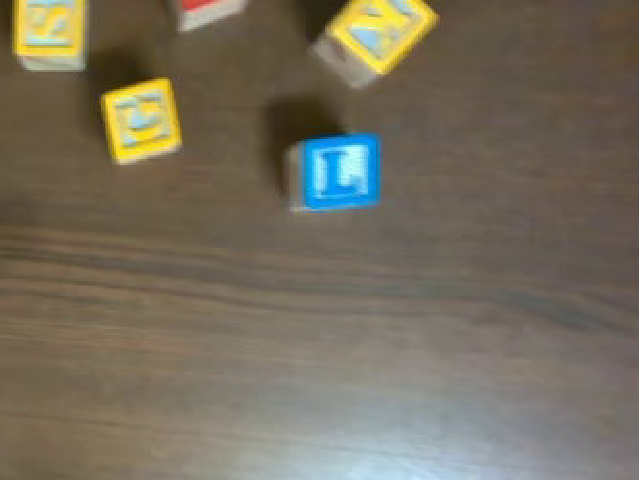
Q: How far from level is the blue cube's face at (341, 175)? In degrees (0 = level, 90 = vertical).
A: 1 deg
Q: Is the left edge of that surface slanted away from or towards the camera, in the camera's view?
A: towards
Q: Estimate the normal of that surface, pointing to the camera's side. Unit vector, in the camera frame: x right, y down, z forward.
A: x=0.26, y=0.06, z=-0.96
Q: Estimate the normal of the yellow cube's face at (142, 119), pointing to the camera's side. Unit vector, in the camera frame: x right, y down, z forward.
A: x=0.28, y=0.02, z=-0.96
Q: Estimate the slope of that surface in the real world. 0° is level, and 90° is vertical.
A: 1 deg
